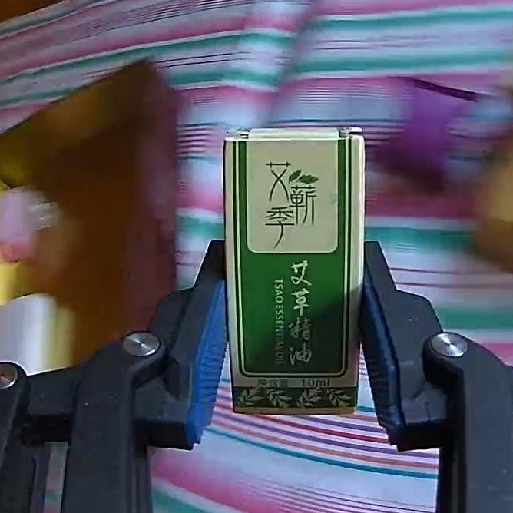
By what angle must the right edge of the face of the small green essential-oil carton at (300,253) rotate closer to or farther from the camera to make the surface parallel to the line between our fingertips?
turn it 3 degrees farther from the camera

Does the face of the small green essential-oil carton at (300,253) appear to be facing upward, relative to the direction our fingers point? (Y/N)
Y

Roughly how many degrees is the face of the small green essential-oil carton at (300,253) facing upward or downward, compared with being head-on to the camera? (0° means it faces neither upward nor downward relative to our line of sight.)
14 degrees down

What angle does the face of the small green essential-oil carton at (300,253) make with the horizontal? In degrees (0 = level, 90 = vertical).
42 degrees

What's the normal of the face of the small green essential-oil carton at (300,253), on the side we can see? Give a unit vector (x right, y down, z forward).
[-0.13, 0.24, -0.96]

